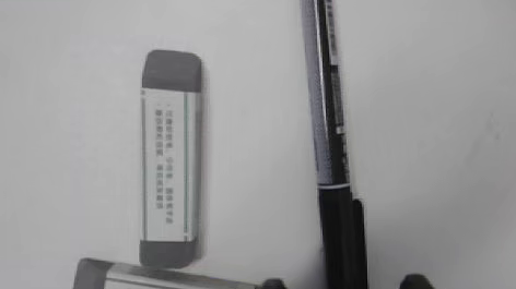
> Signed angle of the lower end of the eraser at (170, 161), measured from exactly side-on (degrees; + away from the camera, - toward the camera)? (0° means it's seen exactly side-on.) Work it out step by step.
Ends: lower (167, 267); upper (172, 51)
Axis, upper to lower (right, down, forward): x=-0.06, y=1.00, z=0.06
Result: 6
